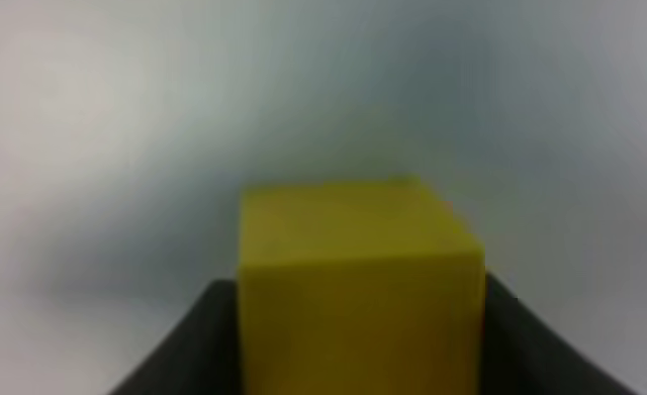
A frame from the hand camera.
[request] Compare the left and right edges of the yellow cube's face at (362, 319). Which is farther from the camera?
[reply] right
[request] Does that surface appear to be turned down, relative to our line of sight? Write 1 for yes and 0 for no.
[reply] 1
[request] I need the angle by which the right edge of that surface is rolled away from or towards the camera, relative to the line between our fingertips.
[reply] 4 degrees away
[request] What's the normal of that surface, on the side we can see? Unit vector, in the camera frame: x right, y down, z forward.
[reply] [0.07, 0.26, -0.96]
